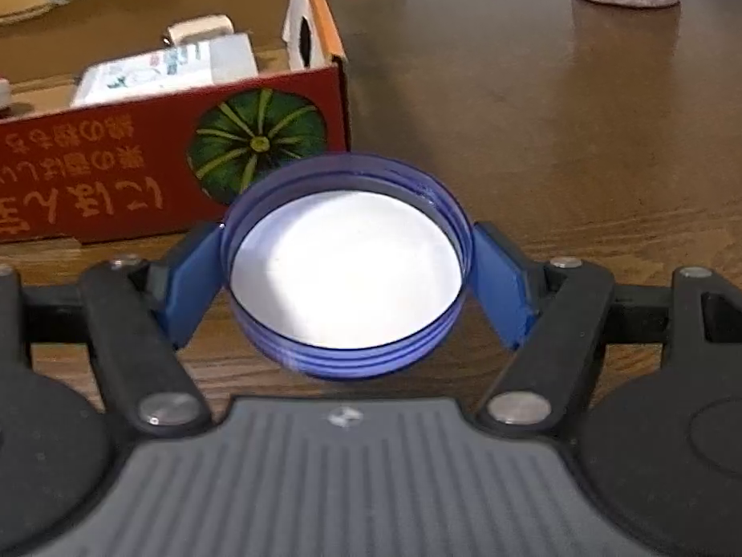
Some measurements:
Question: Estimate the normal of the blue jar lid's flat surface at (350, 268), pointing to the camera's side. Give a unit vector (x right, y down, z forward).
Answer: [0.05, -0.58, -0.81]

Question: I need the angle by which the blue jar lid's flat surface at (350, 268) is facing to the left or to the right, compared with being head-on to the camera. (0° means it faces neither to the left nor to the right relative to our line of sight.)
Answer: 2 degrees to the right.

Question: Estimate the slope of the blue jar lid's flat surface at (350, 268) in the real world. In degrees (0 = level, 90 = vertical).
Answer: 14 degrees.

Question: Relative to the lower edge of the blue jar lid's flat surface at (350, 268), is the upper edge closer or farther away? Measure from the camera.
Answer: Farther away.

